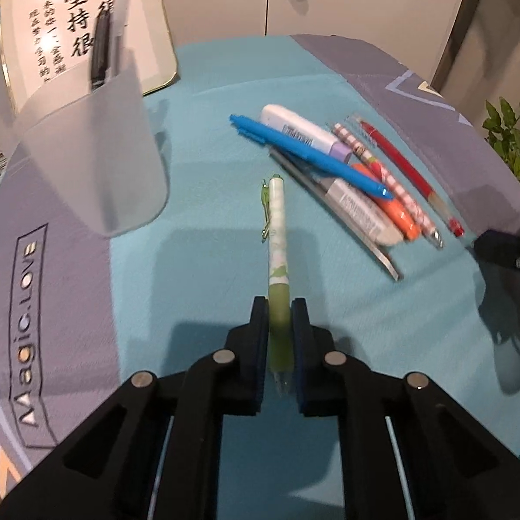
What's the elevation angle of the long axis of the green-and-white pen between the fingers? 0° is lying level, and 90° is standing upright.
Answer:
6 degrees
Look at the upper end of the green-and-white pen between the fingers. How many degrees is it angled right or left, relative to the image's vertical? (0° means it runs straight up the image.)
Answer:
2 degrees left
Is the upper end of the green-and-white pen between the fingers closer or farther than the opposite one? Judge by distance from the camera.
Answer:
Farther
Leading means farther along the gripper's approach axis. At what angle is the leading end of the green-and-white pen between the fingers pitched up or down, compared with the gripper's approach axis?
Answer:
39 degrees up
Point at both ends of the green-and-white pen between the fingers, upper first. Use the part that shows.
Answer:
x=274, y=174 and x=282, y=394
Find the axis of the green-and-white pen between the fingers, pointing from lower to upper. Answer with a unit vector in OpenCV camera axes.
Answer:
(0.01, -0.86, 0.52)
